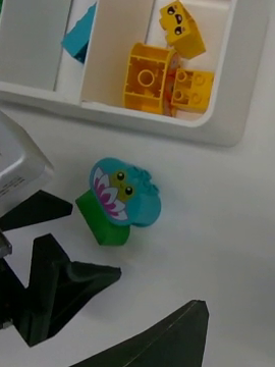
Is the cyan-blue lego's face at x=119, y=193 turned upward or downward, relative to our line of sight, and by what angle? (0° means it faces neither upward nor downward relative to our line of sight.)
Up by 10°
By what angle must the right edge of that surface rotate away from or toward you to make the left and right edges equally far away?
Turn it away from me by 30°
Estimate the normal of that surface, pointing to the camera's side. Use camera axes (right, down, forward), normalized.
[-0.46, -0.18, -0.87]
